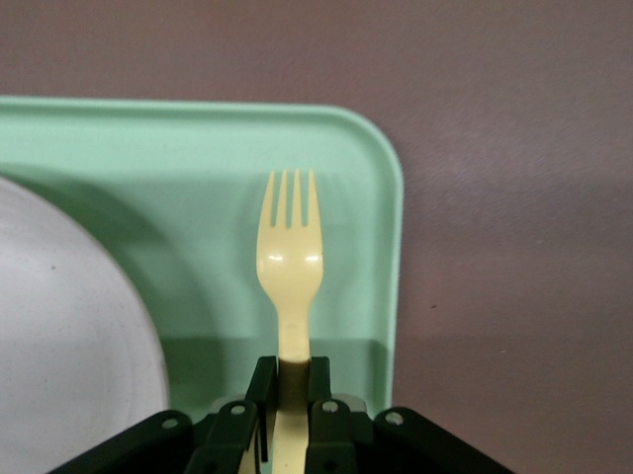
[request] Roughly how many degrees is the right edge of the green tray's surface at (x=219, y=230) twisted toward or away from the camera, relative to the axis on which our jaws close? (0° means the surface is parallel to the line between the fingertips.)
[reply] 0°
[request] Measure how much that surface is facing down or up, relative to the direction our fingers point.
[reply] 0°
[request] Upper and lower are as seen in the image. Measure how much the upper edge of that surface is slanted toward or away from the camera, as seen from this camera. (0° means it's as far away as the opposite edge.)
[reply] 6° toward
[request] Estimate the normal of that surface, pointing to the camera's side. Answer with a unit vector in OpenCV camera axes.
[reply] x=0.00, y=0.12, z=-0.99
